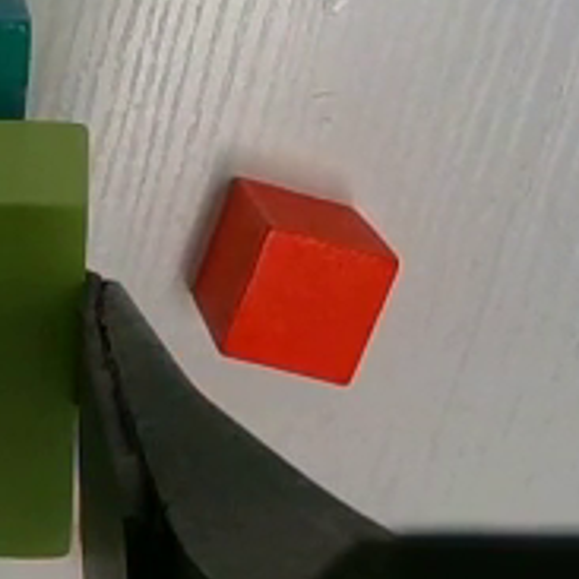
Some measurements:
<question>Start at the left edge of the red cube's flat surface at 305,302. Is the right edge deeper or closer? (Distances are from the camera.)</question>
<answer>Deeper</answer>
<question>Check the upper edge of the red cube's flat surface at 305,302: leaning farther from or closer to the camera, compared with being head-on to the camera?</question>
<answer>Closer</answer>
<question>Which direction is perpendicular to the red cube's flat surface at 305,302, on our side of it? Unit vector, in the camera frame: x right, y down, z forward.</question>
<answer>(0.22, 0.40, -0.89)</answer>
